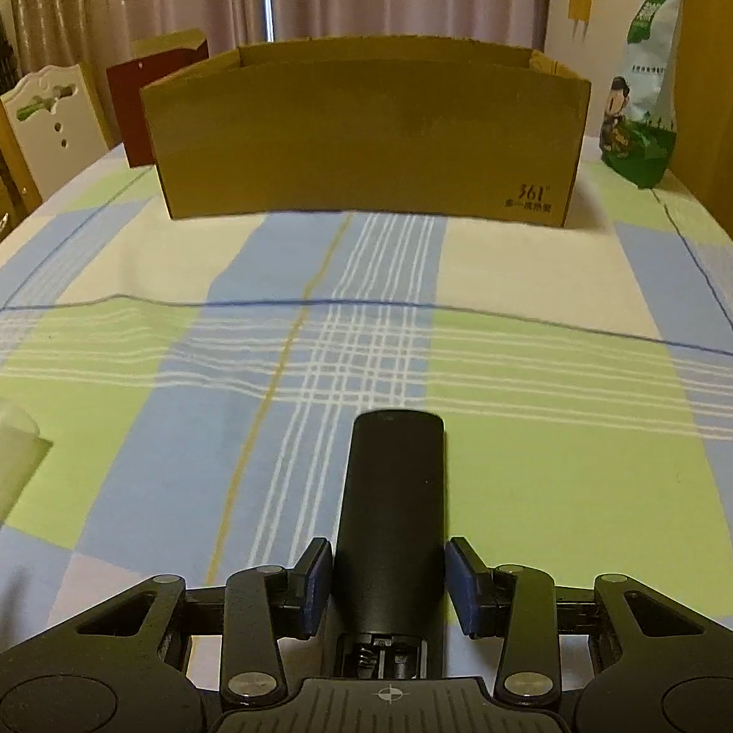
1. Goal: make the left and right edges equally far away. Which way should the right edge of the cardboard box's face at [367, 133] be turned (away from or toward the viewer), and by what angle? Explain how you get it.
Normal (right, down, forward): x=-0.12, y=0.71, z=-0.69
Result: Turn it 7 degrees away from the viewer
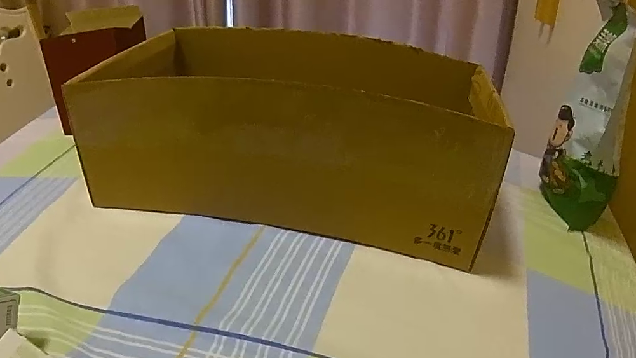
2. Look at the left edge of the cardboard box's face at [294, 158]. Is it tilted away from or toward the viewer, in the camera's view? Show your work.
Normal (right, down, forward): x=-0.20, y=0.46, z=-0.87
Result: Away
